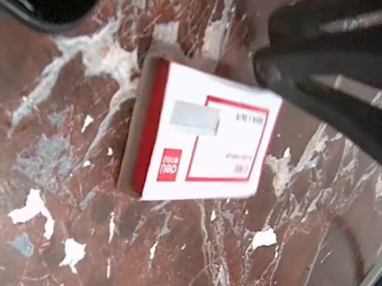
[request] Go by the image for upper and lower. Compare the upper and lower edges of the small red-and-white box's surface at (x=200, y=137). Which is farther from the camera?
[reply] The lower edge.
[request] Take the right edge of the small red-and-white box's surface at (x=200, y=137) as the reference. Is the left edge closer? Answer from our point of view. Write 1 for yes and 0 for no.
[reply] 1
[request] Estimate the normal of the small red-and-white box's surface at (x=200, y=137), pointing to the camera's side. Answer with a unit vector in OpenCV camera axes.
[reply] x=0.75, y=0.26, z=-0.61
